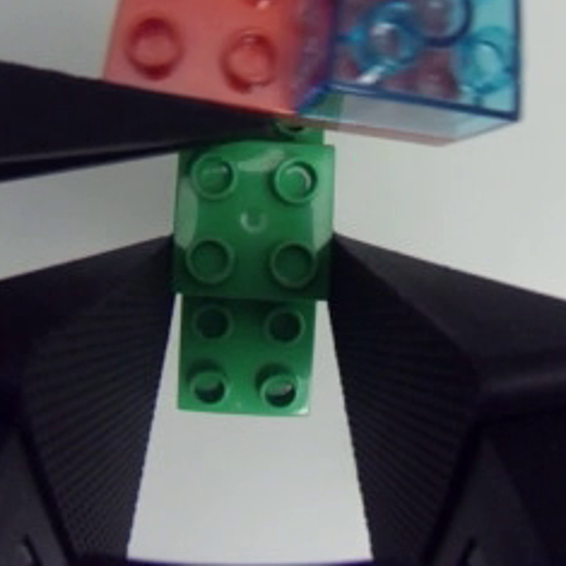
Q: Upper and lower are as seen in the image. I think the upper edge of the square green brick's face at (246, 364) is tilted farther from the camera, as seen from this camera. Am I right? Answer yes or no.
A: no
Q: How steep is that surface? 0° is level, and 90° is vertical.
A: 23°
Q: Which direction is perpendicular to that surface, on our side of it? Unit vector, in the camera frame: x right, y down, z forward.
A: [0.06, 0.24, -0.97]
